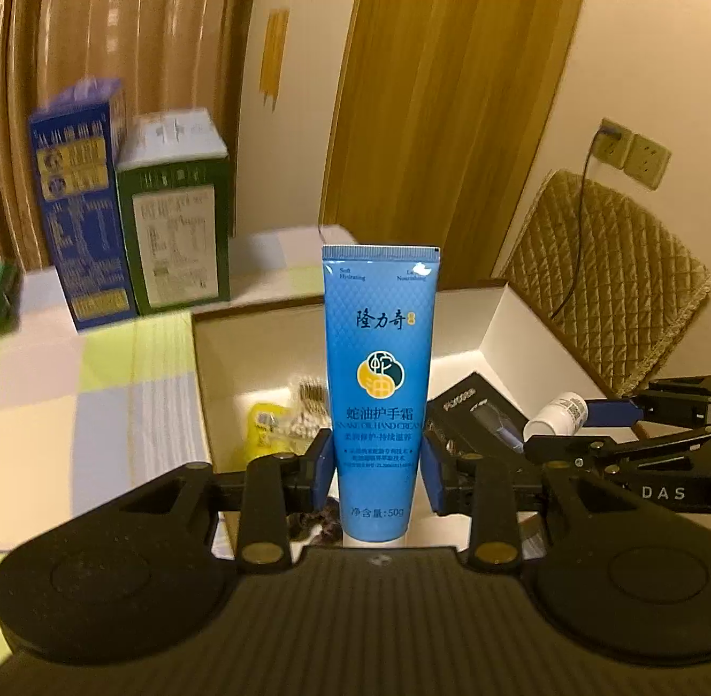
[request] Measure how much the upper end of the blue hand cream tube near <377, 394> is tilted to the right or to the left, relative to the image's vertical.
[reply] To the left by 1°
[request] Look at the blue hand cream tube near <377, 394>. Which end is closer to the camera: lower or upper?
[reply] The upper end
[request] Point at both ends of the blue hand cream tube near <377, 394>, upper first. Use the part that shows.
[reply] <376, 245> and <379, 541>
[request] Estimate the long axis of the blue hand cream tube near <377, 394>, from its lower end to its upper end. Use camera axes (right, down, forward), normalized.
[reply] [-0.02, -0.95, -0.31]
